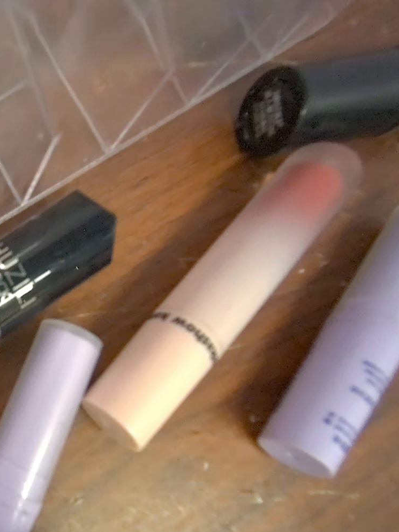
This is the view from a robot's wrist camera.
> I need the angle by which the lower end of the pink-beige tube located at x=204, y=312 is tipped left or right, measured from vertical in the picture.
40 deg left.
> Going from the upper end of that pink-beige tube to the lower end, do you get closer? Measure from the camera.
Yes.
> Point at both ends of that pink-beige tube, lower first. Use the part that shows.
x=106, y=432 and x=343, y=145
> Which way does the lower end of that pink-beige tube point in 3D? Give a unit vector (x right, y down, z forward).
(-0.48, 0.64, -0.60)
